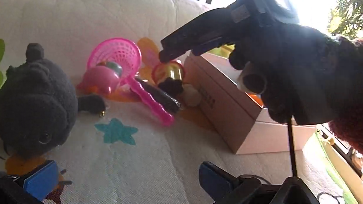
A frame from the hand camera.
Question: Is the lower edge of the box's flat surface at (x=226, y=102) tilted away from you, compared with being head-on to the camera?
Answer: No.

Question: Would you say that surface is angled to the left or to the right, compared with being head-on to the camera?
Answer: To the left.

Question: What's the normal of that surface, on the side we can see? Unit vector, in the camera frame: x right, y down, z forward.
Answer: x=-0.84, y=-0.14, z=-0.53

